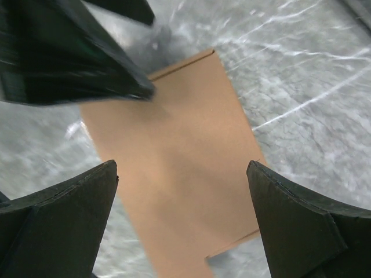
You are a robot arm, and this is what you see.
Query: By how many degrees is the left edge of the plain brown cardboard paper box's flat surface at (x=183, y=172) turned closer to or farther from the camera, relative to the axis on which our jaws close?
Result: 1 degree closer
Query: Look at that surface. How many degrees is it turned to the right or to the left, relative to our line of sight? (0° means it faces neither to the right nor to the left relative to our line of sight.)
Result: 1 degree left
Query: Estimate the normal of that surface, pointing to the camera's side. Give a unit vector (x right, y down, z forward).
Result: (-0.01, -0.01, -1.00)
